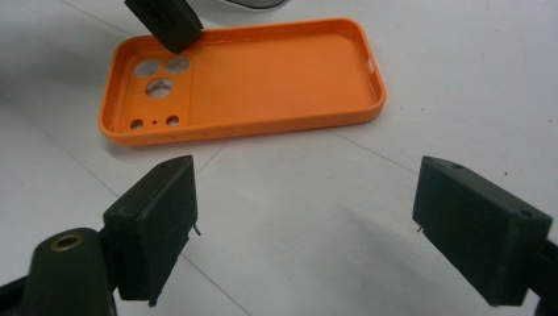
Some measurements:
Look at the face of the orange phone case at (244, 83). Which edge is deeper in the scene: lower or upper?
the upper edge

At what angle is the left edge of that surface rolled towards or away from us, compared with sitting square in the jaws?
away from us by 3 degrees

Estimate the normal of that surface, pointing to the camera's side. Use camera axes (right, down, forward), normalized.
(-0.04, -0.52, -0.85)

